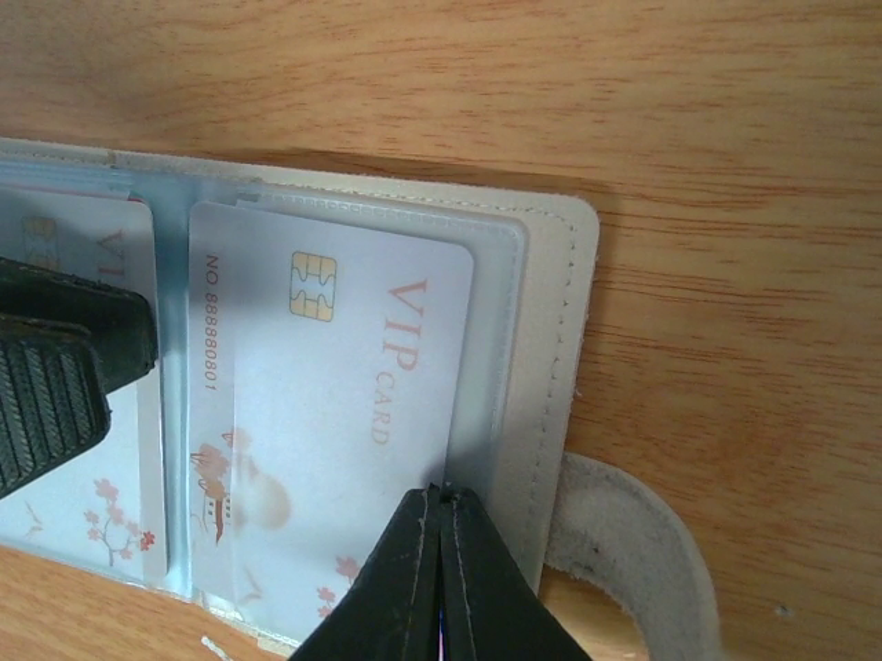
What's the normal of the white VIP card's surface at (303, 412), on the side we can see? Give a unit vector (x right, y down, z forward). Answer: (-0.32, 0.22, -0.92)
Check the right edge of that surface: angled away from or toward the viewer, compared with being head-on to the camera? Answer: toward
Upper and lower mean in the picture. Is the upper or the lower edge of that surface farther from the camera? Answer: lower
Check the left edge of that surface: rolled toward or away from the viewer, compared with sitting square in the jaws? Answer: away
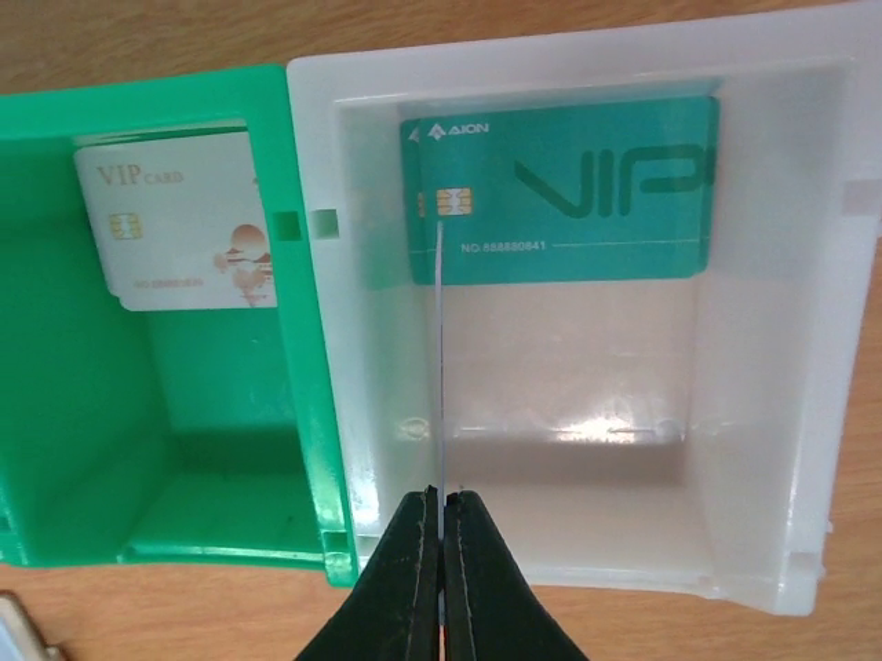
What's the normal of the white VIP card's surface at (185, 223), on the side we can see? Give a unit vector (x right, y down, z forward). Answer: (-0.15, 0.33, -0.93)
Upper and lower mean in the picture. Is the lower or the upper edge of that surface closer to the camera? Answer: upper
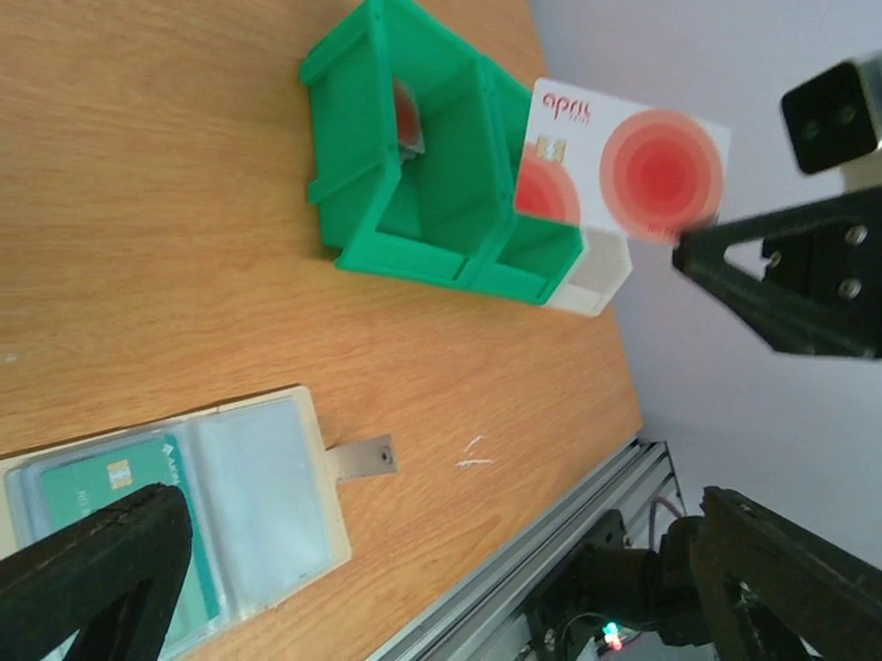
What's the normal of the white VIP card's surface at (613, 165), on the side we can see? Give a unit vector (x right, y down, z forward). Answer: (0.09, 0.05, -0.99)
